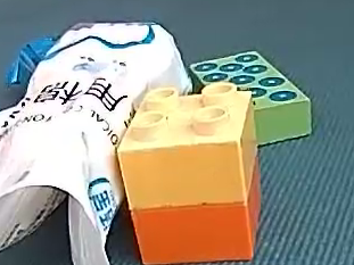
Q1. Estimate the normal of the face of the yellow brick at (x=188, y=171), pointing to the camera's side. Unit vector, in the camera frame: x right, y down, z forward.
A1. (-0.14, 0.41, -0.90)

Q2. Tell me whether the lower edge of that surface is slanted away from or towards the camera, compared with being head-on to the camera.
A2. away from the camera

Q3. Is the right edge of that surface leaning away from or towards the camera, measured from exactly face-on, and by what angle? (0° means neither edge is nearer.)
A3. 8° towards the camera

